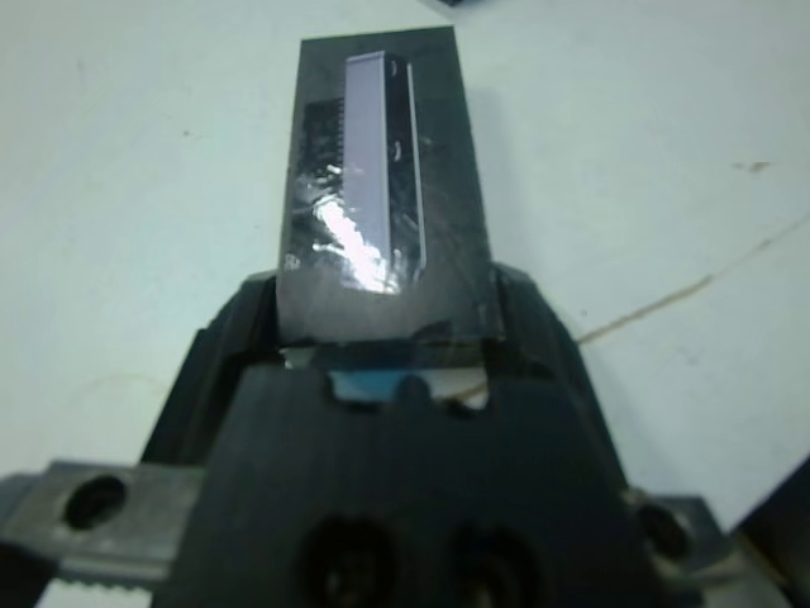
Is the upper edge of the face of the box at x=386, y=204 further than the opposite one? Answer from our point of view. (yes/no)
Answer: Yes
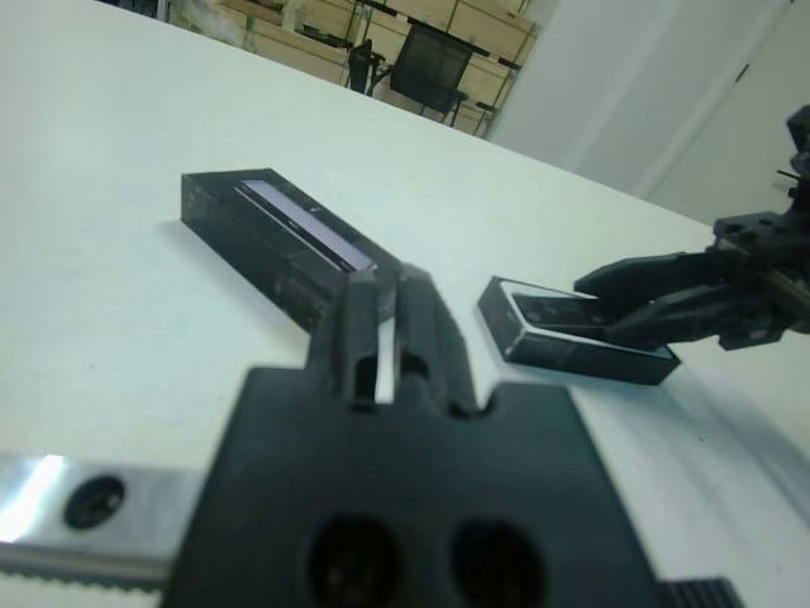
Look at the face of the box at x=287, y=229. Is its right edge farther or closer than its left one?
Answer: Farther
